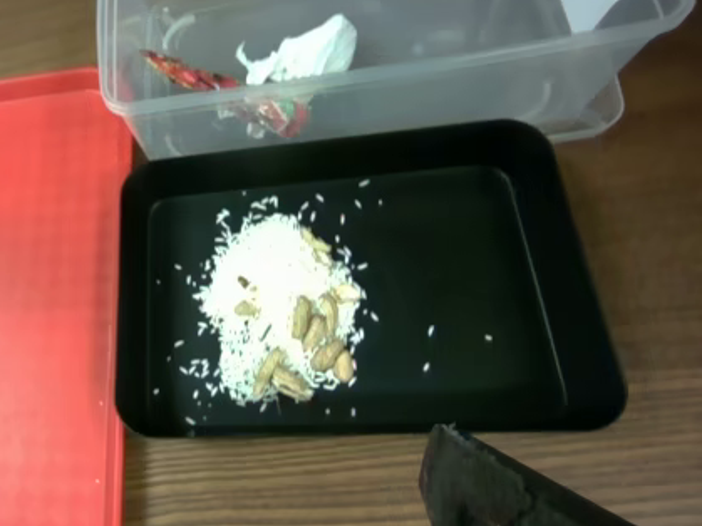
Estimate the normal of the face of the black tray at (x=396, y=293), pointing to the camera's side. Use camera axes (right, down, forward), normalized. x=0.10, y=-0.34, z=-0.94
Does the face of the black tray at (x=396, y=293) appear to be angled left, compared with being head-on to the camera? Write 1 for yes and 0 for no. 0
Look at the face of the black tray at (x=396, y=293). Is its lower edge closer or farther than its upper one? Closer
